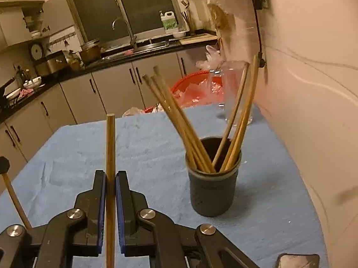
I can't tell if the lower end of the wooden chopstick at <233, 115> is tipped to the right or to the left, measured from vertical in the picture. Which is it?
Left.
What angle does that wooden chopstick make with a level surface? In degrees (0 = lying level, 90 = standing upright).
56 degrees.
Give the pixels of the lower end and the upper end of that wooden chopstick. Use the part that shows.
<212, 166> and <247, 62>
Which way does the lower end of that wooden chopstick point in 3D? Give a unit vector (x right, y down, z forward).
[-0.34, 0.92, 0.21]
